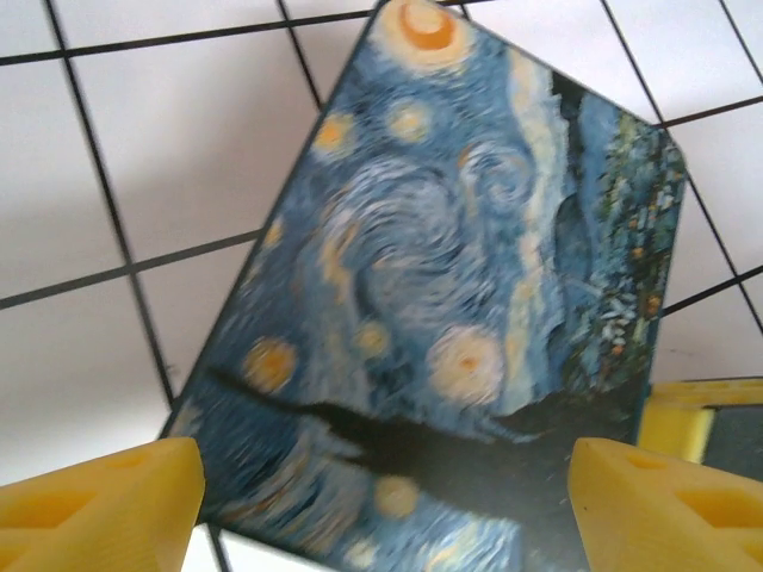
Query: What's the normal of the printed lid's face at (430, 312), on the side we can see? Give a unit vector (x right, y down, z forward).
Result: (0.26, -0.22, -0.94)
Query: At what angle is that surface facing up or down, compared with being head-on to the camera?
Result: 11 degrees up.
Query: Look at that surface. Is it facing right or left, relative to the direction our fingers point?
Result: Right.
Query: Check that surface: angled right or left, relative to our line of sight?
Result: Right.
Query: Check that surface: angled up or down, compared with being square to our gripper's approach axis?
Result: Up.
